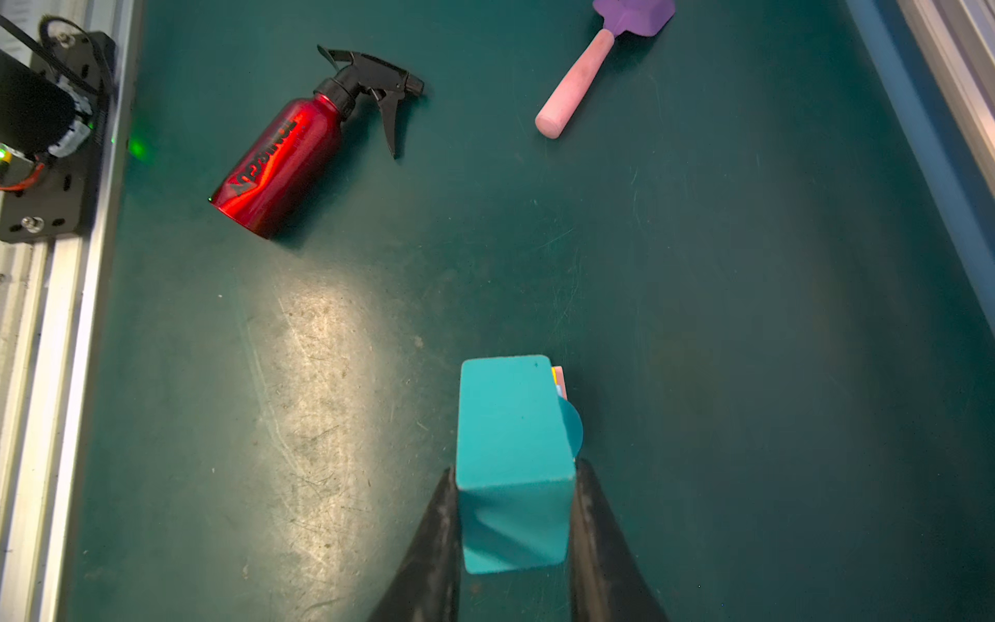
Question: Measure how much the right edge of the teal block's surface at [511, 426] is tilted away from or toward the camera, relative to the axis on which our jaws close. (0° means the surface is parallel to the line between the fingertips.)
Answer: 6 degrees toward the camera

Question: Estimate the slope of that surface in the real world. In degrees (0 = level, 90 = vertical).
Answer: 50 degrees

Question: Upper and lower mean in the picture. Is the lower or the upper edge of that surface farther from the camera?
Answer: the upper edge

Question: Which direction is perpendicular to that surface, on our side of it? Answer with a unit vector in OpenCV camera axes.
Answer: x=-0.11, y=-0.86, z=-0.50

